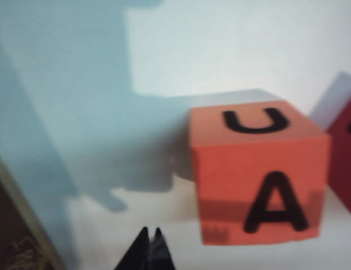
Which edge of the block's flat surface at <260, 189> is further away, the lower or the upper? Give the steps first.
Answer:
Normal (right, down, forward): (-0.09, 0.38, -0.92)
Result: Lower
